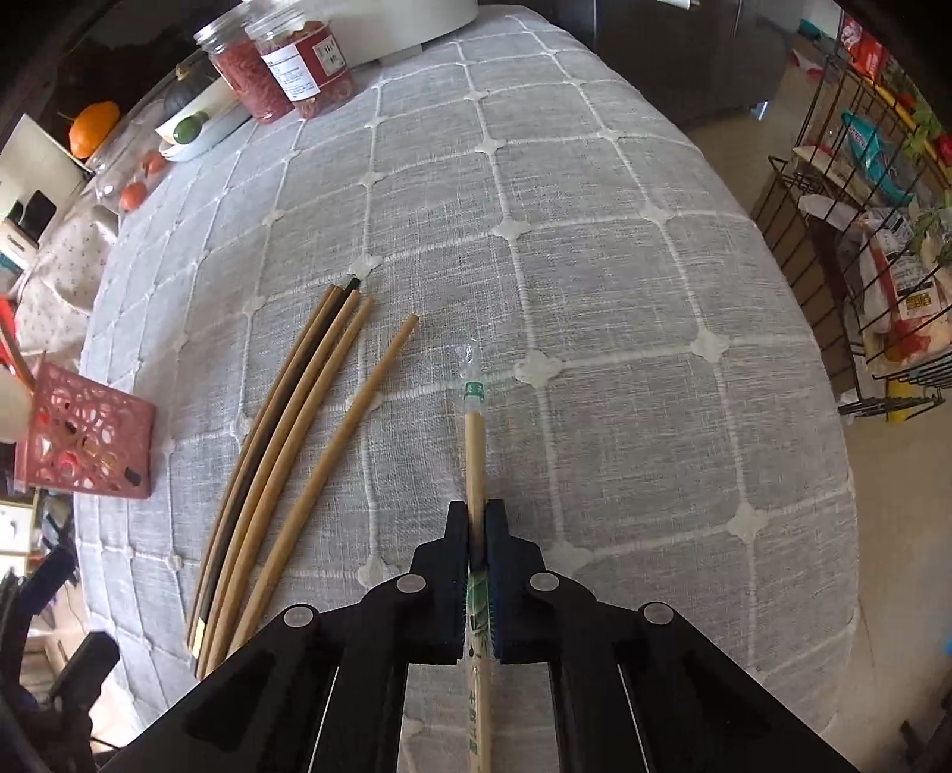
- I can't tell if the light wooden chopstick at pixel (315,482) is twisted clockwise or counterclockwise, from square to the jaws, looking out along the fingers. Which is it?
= CW
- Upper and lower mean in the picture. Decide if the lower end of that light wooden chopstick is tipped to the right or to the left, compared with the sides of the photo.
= left
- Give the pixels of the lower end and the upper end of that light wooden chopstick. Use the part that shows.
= (236,656) and (416,315)
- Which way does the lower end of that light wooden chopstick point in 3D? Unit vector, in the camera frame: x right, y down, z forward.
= [-0.51, 0.84, -0.18]
